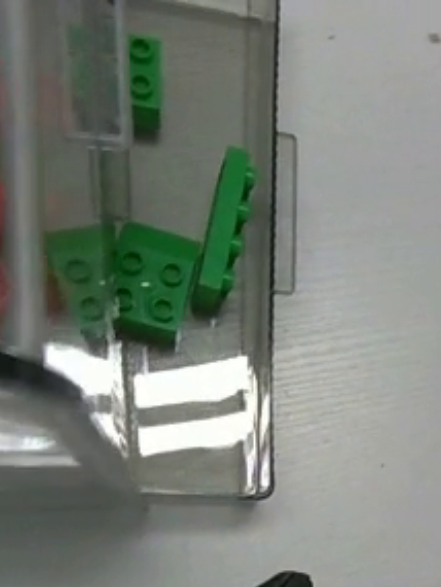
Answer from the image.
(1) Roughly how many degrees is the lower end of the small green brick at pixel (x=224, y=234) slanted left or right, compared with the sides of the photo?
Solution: Left by 12 degrees
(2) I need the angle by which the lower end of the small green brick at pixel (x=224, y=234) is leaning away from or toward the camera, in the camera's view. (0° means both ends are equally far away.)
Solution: Toward by 19 degrees
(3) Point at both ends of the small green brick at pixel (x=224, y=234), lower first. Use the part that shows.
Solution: (x=206, y=315) and (x=243, y=150)
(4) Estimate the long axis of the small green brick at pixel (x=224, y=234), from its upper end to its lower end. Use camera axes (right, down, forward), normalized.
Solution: (-0.23, 0.94, -0.26)
